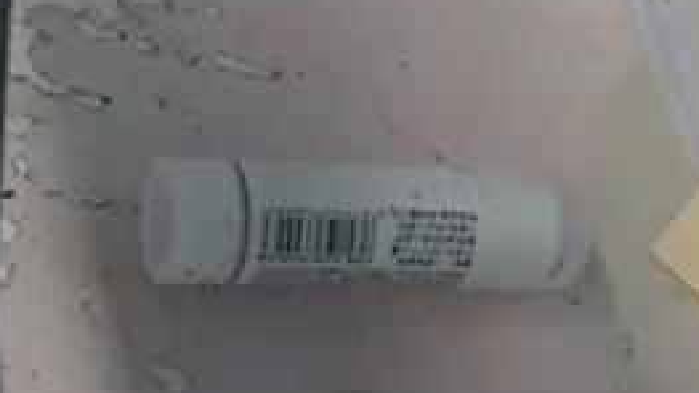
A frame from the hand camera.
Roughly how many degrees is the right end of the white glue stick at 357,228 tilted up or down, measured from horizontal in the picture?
1° down
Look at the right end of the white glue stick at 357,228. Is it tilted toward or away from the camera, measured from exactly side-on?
Away from the camera
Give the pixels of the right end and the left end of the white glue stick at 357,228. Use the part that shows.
584,233 and 141,223
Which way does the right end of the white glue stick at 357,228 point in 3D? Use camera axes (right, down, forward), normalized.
x=0.91, y=0.03, z=0.40
